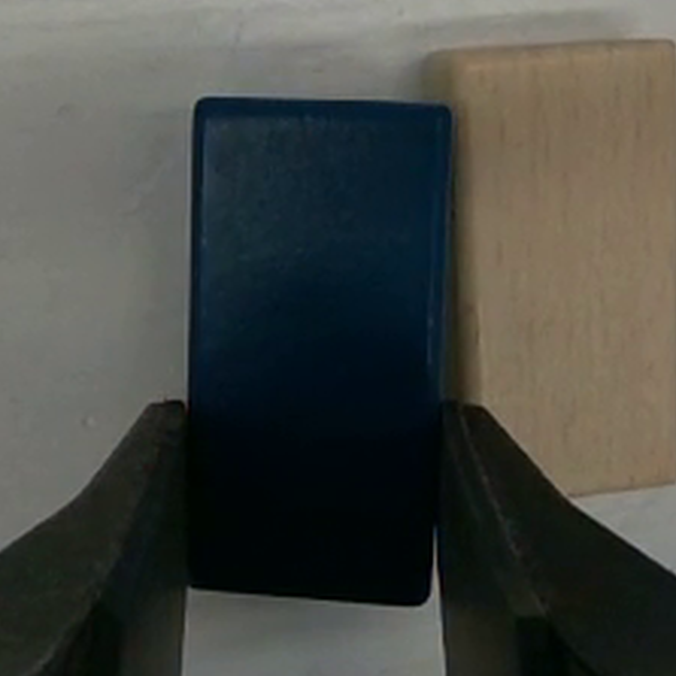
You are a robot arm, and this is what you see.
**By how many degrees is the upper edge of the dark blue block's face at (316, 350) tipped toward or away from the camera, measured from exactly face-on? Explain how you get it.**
Normal (right, down, forward): [0.01, 0.18, -0.98]
Result: 11° toward

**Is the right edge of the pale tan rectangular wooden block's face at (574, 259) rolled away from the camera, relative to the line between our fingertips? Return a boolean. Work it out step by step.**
Normal (right, down, forward): [0.17, 0.23, -0.96]
Line between the fingertips: [1.00, 0.00, 0.00]
Result: true

